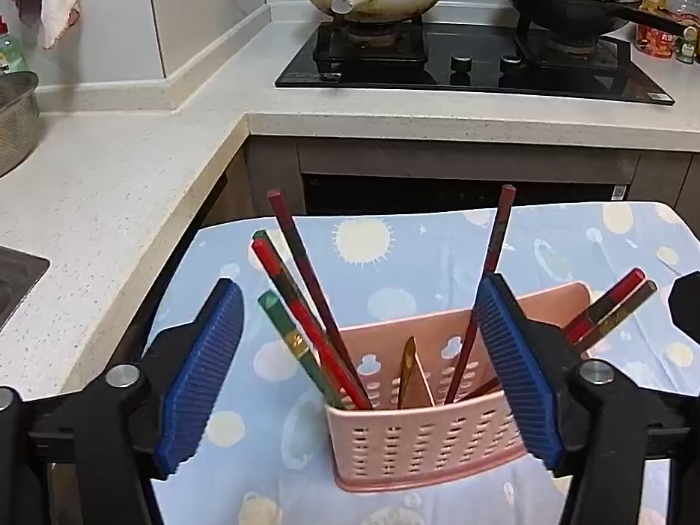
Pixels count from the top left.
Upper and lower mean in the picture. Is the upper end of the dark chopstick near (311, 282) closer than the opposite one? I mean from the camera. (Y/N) Y
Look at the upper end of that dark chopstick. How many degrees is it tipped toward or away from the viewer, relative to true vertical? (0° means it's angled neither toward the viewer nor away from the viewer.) Away from the viewer by 10 deg.
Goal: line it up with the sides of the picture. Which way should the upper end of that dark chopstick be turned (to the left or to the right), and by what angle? Turn it to the right by 23 deg.
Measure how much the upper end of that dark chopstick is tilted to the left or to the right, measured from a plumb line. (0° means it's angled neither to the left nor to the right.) To the left by 13 deg.
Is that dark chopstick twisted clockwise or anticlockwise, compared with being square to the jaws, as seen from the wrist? Anticlockwise.
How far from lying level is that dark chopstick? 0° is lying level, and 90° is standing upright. 74 deg.
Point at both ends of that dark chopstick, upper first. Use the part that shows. (272, 189) and (352, 373)
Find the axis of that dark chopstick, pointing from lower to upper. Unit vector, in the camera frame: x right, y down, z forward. x=-0.28, y=-0.78, z=-0.56
